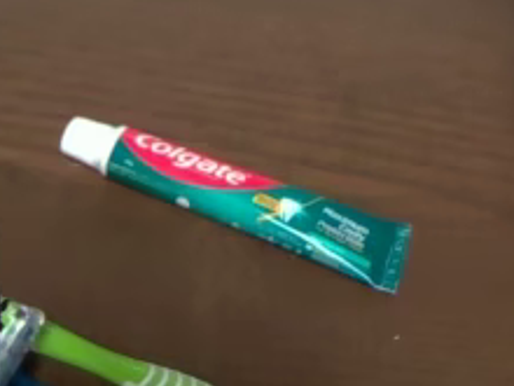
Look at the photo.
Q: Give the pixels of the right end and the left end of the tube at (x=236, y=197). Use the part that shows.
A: (x=405, y=261) and (x=65, y=132)
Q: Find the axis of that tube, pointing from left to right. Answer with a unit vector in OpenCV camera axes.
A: [0.93, 0.35, -0.12]
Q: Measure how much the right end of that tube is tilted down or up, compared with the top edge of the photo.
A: 21 degrees down.
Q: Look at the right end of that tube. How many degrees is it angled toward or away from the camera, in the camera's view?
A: 9 degrees toward.
